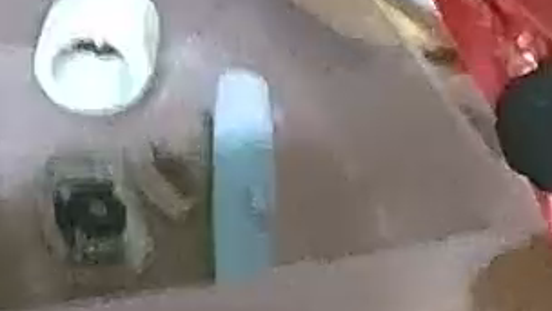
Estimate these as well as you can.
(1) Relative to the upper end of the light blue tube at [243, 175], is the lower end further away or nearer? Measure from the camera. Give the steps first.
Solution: Ends: lower [238, 282]; upper [243, 69]
Axis, upper to lower (right, down, forward): (0.03, 0.90, -0.42)
Result: nearer
